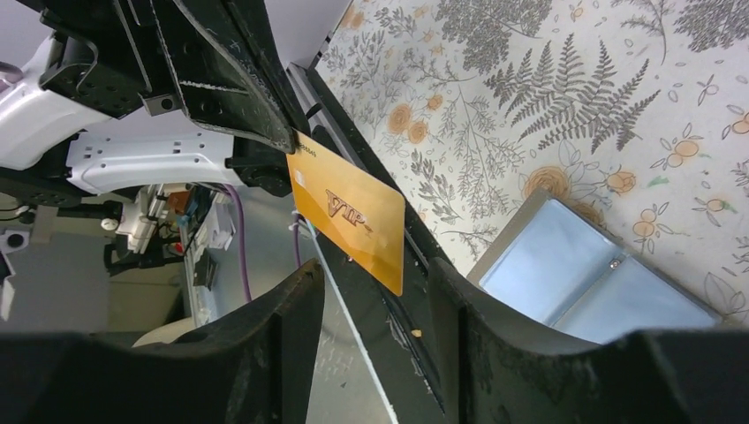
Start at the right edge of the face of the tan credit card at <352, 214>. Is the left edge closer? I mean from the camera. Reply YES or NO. NO
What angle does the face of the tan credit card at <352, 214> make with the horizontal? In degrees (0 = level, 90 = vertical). 32 degrees
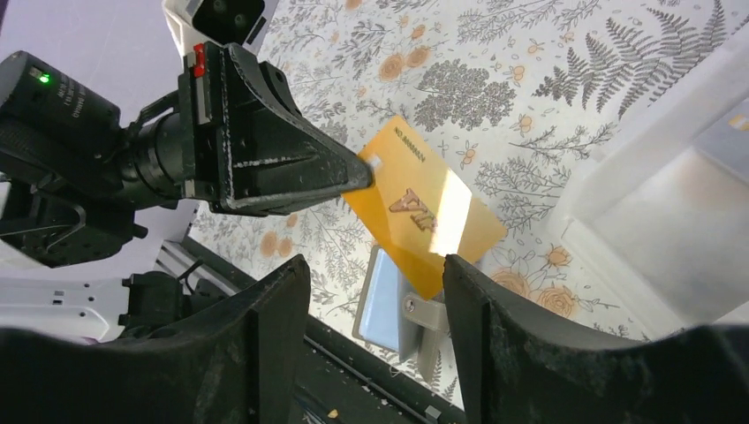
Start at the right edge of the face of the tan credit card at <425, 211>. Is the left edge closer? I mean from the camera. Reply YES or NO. NO
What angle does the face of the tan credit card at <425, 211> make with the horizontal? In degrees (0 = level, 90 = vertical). 17 degrees
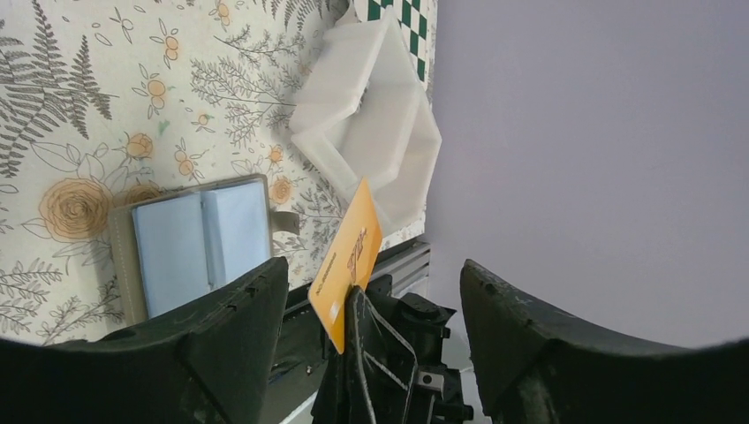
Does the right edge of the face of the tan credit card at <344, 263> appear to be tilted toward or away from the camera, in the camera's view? Away
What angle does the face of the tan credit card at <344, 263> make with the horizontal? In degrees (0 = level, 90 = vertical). 7 degrees
